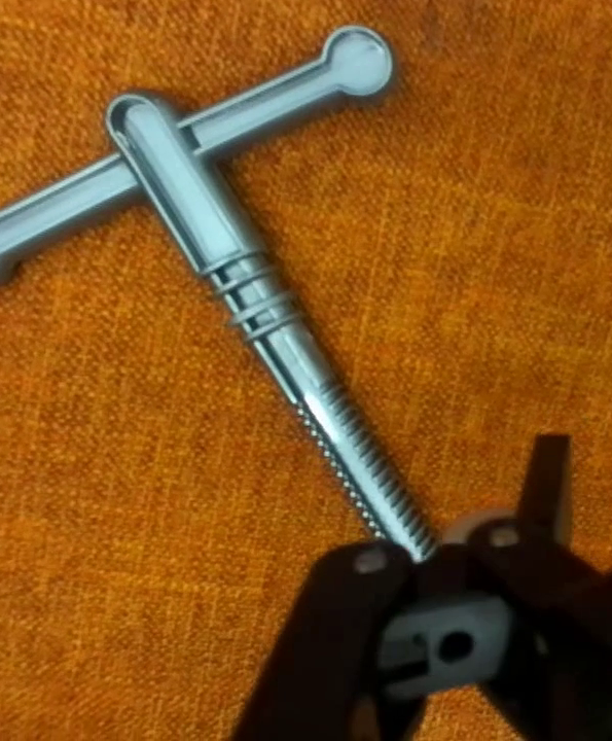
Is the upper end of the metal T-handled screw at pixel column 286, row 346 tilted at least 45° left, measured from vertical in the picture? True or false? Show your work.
Ends: upper column 124, row 94; lower column 422, row 559
Result: False.
